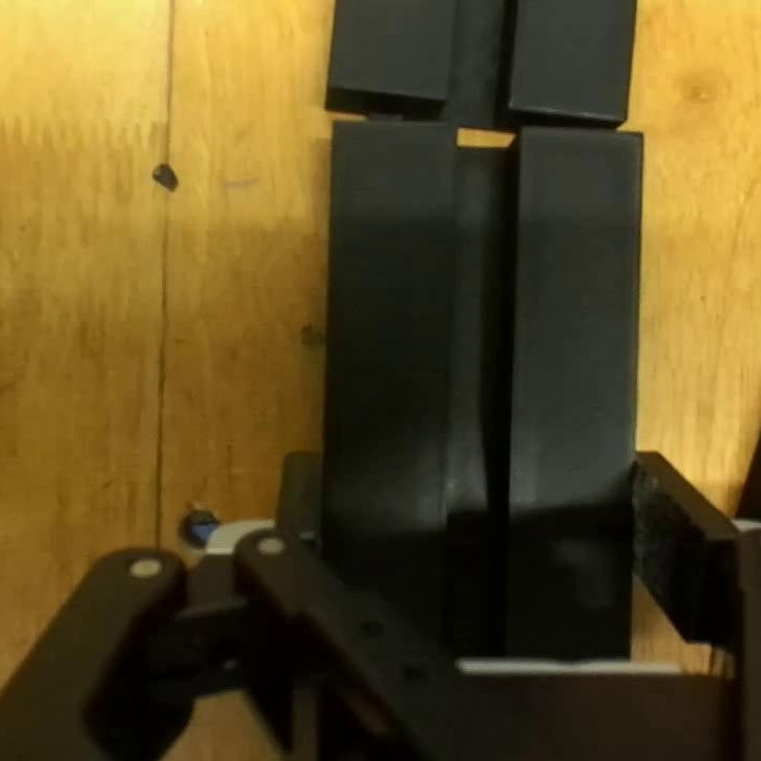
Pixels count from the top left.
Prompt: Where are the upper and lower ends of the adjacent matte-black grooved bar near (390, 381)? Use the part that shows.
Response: (399, 122) and (380, 639)

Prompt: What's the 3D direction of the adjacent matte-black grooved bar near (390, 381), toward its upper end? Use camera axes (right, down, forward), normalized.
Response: [0.04, -1.00, 0.05]

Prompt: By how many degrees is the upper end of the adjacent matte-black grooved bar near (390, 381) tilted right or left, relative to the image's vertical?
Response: 2 deg right

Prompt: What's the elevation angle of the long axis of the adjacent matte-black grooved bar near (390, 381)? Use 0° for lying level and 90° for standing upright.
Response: 1 deg

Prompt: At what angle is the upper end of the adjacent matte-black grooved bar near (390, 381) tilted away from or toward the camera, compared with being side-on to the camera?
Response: 3 deg away from the camera

